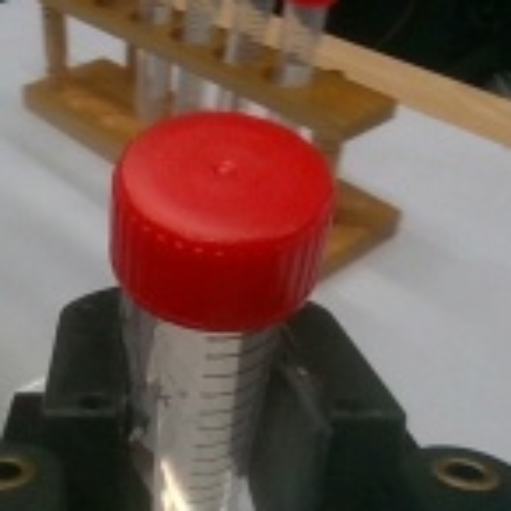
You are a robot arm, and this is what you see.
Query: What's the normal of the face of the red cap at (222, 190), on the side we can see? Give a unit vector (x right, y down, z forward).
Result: [0.13, -0.68, -0.72]
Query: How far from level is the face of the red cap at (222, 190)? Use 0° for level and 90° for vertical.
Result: 9°
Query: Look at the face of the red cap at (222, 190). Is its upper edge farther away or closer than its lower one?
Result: Farther away
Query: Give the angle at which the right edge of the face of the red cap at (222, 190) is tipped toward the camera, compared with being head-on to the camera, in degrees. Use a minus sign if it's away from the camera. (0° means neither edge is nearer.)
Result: -8
